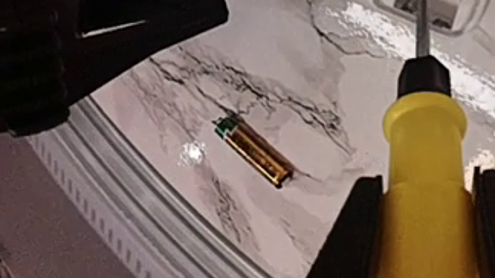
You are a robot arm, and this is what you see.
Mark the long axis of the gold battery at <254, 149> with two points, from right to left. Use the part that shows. <288, 179> and <221, 117>
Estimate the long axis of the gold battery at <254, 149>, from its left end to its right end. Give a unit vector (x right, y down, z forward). x=0.70, y=0.64, z=-0.31
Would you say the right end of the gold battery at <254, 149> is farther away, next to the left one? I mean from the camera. nope
